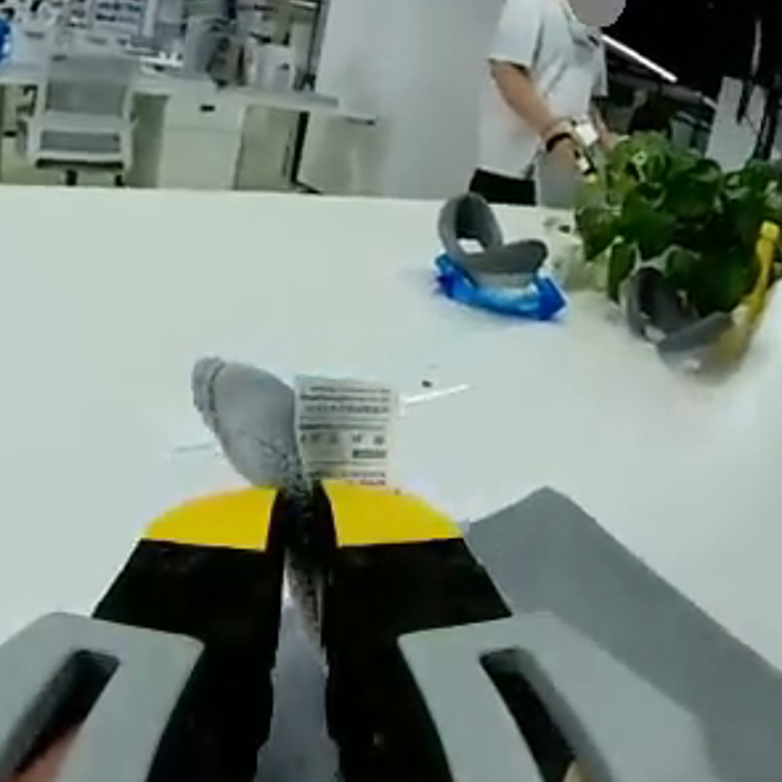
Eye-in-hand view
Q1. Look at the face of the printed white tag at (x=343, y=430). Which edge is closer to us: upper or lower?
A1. lower

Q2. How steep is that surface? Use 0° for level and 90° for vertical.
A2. 38 degrees

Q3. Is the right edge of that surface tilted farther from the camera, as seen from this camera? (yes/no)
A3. yes

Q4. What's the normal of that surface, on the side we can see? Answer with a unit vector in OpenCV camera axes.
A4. x=0.25, y=-0.30, z=-0.92

